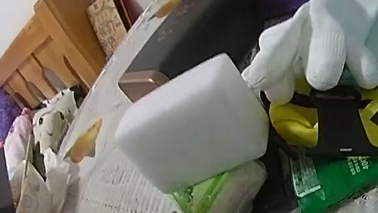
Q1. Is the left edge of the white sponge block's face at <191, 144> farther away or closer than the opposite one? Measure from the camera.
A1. Farther away

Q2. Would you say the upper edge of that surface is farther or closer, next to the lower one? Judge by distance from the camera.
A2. Closer

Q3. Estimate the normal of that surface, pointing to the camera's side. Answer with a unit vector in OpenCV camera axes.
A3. (-0.28, 0.60, -0.74)

